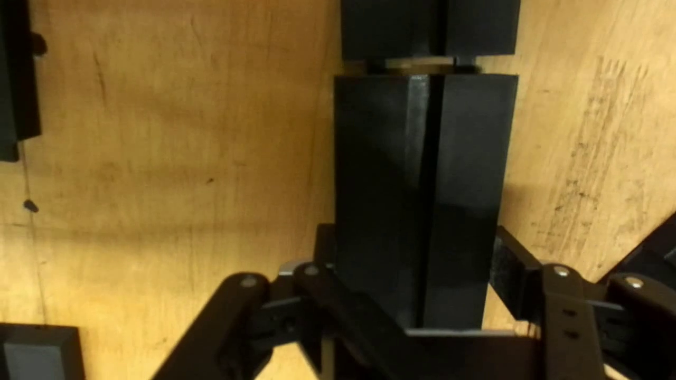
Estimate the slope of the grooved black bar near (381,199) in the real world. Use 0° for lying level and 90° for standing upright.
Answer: 0°
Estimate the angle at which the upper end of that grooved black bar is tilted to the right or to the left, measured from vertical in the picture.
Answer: Left by 2°
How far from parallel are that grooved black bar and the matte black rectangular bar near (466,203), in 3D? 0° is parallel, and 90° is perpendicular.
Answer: 4°
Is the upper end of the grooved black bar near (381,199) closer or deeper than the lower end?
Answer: Closer
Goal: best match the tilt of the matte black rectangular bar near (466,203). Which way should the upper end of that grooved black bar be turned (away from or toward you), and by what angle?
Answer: Turn it away from me by 1°
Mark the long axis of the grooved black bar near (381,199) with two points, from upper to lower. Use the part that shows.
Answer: (377,74) and (384,326)
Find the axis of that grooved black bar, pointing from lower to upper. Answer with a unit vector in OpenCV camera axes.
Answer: [-0.06, -0.95, -0.32]
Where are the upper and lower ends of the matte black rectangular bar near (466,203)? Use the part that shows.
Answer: (480,74) and (452,332)
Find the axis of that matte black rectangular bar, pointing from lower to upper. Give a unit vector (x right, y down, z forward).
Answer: [0.00, -0.95, -0.30]
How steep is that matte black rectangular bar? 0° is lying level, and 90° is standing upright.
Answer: 1°
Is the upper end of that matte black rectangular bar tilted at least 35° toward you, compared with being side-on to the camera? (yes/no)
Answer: No
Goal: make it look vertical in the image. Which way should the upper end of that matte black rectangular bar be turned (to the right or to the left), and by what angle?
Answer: Turn it left by 6°
